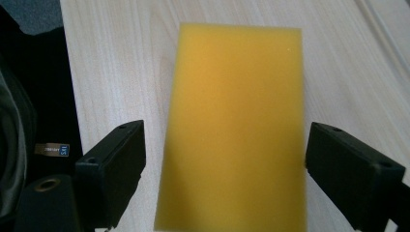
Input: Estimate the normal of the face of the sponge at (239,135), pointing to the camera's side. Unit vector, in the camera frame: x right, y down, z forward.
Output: [-0.03, -0.21, -0.98]
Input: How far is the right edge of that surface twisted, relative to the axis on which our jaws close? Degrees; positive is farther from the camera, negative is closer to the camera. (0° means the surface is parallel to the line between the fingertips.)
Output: -2
